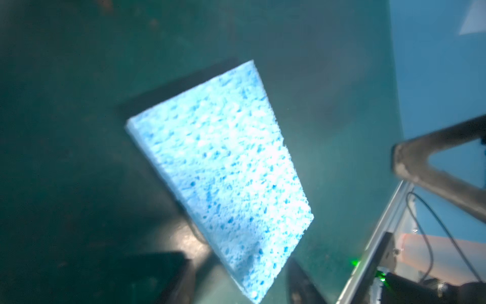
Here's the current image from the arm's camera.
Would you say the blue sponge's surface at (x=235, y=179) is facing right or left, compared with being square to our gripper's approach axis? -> right
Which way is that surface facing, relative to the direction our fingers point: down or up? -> up
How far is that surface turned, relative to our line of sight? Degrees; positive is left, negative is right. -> -31
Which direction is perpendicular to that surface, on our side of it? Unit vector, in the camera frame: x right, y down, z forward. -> (0.56, -0.05, -0.83)
